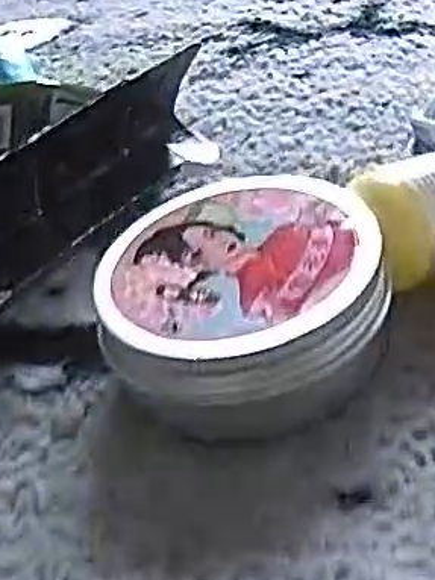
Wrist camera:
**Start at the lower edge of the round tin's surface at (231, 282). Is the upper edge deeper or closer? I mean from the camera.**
Deeper.

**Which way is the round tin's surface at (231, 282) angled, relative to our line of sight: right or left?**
Left.

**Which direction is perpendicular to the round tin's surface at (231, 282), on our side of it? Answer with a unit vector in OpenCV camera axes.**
(-0.22, -0.76, -0.61)

